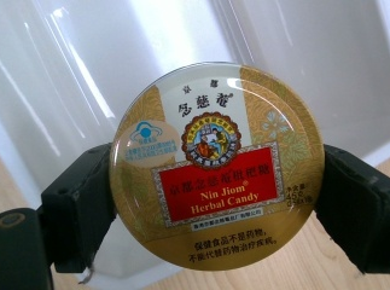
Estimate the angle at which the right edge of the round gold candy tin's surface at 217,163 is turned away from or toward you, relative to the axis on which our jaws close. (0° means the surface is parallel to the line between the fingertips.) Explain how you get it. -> Normal (right, down, forward): x=0.09, y=0.19, z=-0.98
Line between the fingertips: x=1.00, y=0.01, z=0.02
Result: away from me by 4 deg
